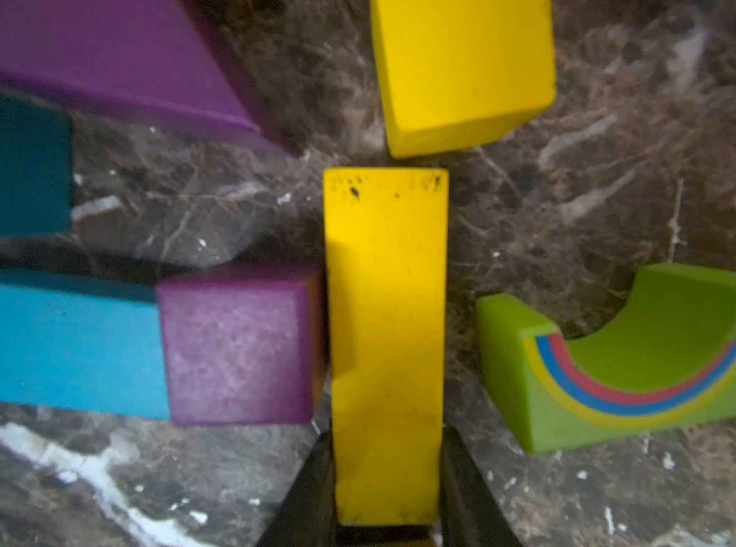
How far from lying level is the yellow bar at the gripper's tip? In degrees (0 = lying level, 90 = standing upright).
0 degrees
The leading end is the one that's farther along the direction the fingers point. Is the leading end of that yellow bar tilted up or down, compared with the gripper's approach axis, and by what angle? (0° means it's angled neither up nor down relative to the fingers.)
Up by 74 degrees
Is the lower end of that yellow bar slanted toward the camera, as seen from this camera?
No
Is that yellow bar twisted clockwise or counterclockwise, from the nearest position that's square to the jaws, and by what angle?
Counterclockwise by 1 degree
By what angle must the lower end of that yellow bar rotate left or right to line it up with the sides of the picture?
Turn it left by 1 degree
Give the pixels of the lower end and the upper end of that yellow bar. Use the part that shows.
(389,529) and (384,166)
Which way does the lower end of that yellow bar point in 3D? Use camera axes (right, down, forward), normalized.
x=0.02, y=0.98, z=0.18
